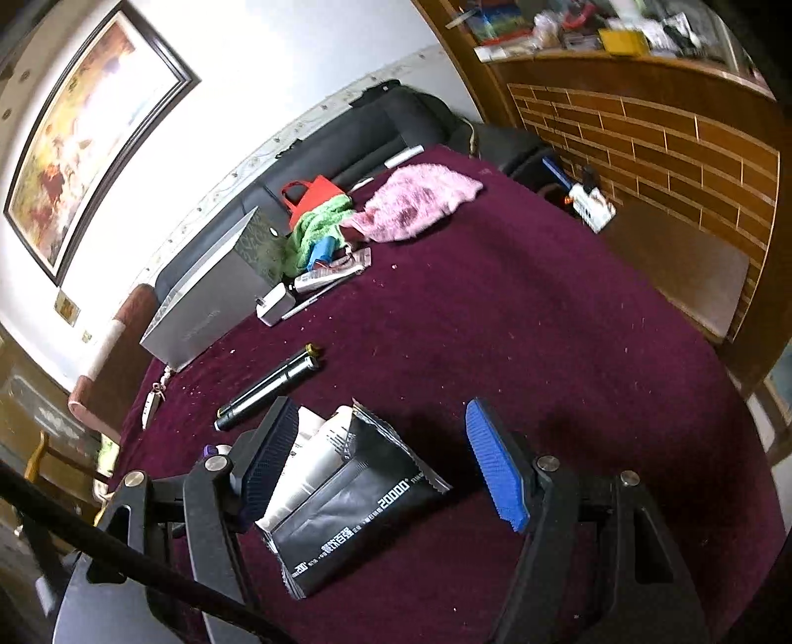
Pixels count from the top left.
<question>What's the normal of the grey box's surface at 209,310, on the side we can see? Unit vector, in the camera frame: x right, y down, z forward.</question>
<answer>[0.21, 0.65, -0.73]</answer>
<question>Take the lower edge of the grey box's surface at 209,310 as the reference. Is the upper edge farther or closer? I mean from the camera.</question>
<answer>Closer.</answer>
